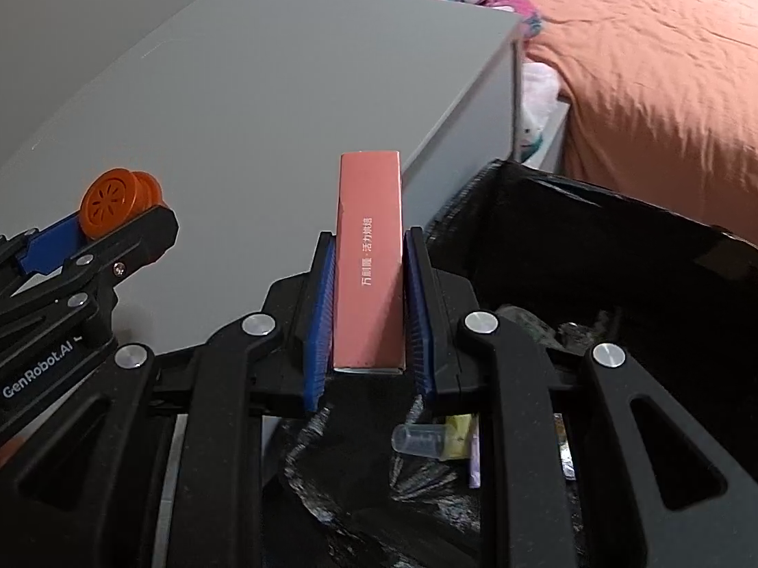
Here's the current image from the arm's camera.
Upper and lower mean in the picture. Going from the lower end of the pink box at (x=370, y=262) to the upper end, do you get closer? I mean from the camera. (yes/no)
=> No.
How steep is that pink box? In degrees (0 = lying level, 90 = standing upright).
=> 8°.
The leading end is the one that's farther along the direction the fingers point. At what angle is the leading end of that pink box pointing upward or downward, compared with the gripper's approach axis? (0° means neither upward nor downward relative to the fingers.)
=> 39° up.
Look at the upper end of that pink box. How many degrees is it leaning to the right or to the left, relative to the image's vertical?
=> 2° right.
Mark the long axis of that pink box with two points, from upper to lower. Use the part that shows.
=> (x=374, y=151) and (x=367, y=372)
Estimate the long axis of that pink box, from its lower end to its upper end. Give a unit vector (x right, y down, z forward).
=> (0.02, -0.96, 0.29)
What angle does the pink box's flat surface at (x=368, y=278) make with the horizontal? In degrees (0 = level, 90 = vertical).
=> 14°.
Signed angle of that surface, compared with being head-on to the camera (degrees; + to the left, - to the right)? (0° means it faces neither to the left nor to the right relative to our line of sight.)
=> 1
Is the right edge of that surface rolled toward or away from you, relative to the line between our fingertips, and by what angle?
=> 1° toward.
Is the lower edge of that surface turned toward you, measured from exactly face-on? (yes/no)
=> Yes.
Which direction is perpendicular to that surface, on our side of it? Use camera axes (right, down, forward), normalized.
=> (0.00, -0.28, -0.96)
